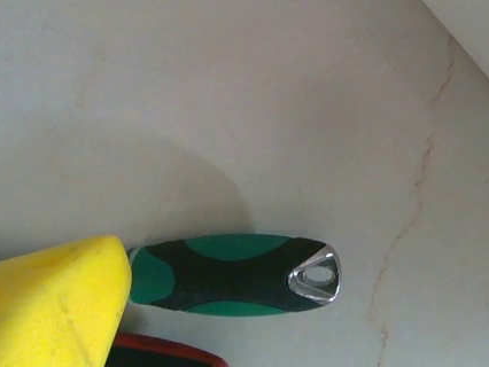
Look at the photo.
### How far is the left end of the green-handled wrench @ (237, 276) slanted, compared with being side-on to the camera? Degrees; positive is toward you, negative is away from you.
-11

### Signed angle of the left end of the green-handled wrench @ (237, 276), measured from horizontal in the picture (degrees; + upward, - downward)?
-1

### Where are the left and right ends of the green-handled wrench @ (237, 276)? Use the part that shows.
(126, 277) and (339, 274)

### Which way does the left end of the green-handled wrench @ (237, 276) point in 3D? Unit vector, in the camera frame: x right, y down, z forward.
[-0.98, -0.01, 0.17]

